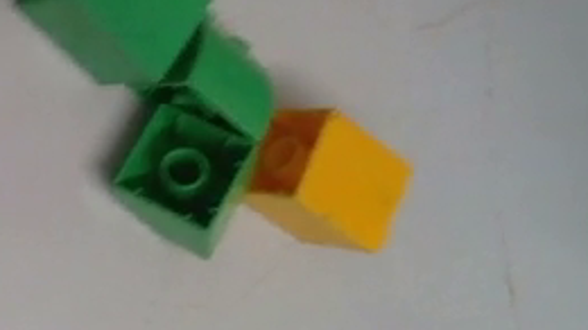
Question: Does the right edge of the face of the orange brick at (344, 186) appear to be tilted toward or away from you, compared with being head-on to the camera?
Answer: Away

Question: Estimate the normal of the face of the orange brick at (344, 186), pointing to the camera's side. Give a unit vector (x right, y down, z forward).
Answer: [0.69, 0.04, -0.73]

